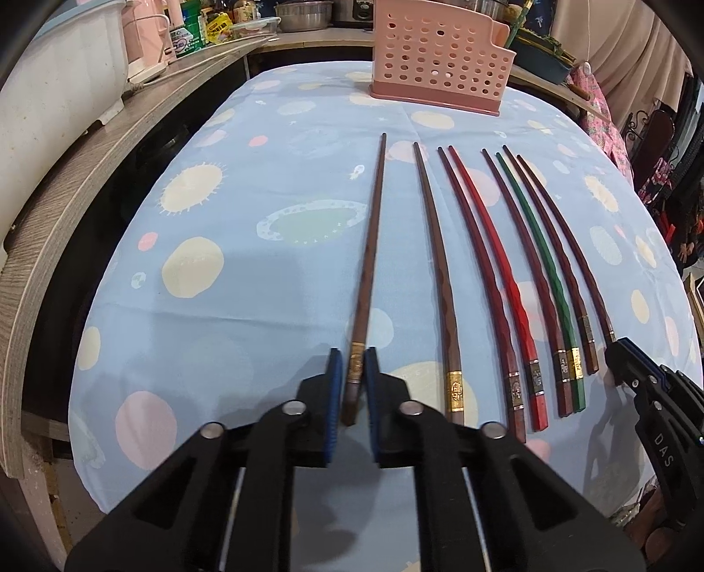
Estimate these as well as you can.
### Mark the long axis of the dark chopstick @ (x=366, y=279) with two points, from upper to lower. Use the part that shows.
(x=384, y=132) and (x=346, y=425)

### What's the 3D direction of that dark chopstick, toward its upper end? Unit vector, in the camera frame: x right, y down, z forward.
(0.14, -0.86, 0.49)

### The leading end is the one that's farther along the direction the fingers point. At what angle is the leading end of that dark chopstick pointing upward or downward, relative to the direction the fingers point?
45 deg upward

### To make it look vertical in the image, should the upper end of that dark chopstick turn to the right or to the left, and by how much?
turn it 7 deg to the left

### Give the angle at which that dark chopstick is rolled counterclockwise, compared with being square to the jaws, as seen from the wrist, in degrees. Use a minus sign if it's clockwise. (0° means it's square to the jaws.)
-11

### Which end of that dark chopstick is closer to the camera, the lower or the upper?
the lower end

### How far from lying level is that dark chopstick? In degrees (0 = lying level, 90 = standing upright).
0 deg

